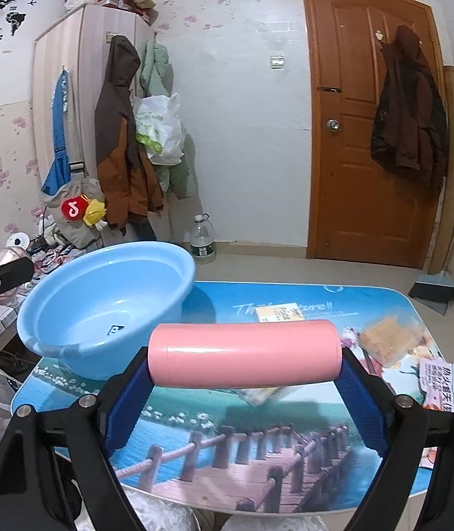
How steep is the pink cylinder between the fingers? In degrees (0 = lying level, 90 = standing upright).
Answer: 0°
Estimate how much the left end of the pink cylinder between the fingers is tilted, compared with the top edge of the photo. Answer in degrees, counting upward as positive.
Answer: -3
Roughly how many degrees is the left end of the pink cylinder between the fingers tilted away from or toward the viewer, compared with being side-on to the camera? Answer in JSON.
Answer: {"direction": "none", "degrees": 0}
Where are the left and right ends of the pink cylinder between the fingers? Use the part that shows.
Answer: x=148, y=358 and x=341, y=347
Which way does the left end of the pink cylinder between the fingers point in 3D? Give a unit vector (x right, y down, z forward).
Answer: x=-1.00, y=0.05, z=0.05
